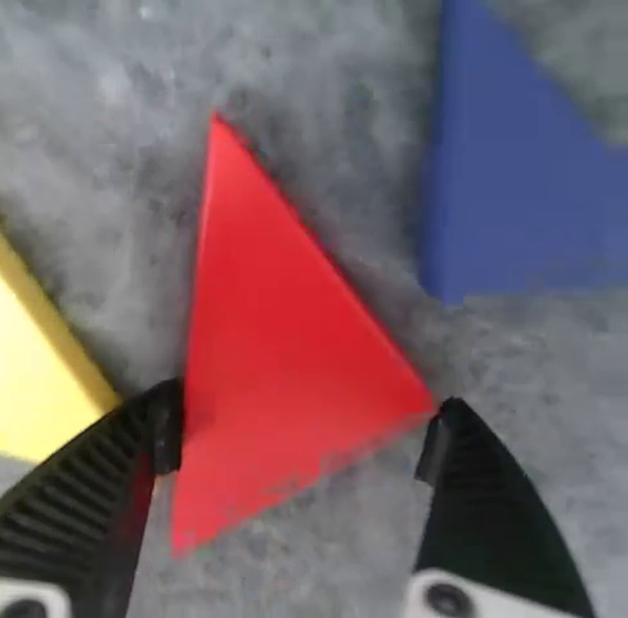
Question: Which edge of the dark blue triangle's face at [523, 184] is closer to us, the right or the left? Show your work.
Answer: Normal (right, down, forward): x=0.15, y=0.36, z=-0.92
Result: Left.

